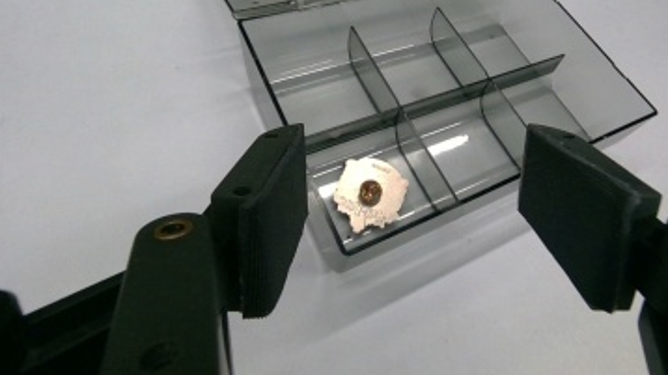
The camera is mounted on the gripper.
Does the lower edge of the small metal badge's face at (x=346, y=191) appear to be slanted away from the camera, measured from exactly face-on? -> No
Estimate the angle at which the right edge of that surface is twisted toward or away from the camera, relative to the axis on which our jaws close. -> 10 deg away from the camera
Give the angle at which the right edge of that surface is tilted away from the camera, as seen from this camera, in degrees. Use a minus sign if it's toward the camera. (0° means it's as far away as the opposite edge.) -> 6
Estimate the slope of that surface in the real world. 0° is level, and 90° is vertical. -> 2 deg
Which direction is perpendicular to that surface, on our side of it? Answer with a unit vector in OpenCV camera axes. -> x=0.07, y=-0.45, z=-0.89
